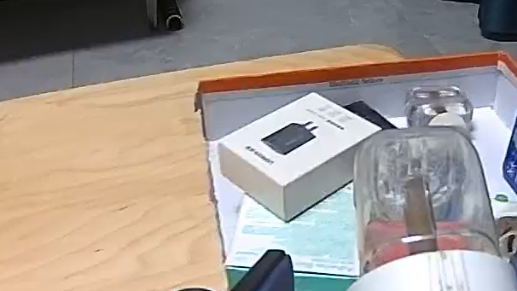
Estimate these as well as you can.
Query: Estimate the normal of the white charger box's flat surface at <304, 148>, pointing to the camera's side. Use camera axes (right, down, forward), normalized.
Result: (-0.06, -0.81, -0.59)
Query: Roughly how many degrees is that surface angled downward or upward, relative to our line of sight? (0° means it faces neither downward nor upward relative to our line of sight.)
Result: Up by 53 degrees
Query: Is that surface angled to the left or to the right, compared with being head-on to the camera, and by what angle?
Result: Left by 2 degrees
